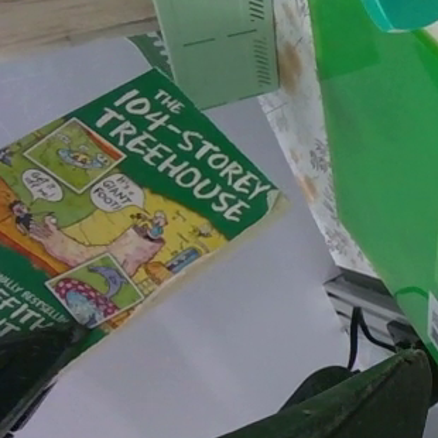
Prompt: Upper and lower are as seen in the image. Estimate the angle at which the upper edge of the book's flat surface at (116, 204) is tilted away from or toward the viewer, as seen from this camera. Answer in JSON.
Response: {"direction": "away", "degrees": 15}

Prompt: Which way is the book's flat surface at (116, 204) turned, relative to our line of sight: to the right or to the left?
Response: Left.

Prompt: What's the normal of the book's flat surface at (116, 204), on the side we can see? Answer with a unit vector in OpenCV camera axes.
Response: x=-0.07, y=-0.24, z=-0.97

